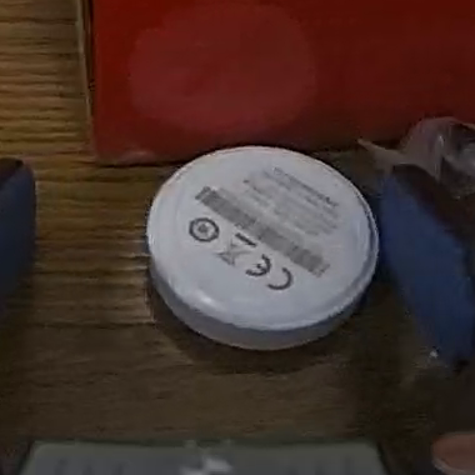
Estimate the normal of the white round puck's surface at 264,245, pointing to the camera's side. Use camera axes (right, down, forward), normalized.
(0.09, -0.53, -0.84)
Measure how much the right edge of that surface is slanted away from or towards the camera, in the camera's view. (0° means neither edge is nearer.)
Away by 8 deg.
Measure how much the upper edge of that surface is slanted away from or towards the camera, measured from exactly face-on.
Away by 32 deg.
